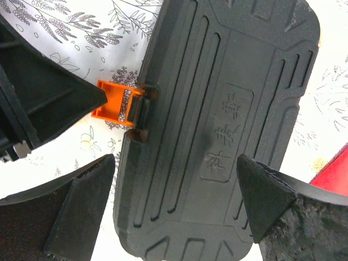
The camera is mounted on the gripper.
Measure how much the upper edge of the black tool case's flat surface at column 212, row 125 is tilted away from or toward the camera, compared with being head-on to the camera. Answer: toward the camera by 8 deg
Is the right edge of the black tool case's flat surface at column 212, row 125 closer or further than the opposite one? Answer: further
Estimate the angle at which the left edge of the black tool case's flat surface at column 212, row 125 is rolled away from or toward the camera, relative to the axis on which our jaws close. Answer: toward the camera by 15 deg
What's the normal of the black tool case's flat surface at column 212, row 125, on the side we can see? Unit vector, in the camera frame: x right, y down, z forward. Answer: (0.25, 0.15, -0.96)
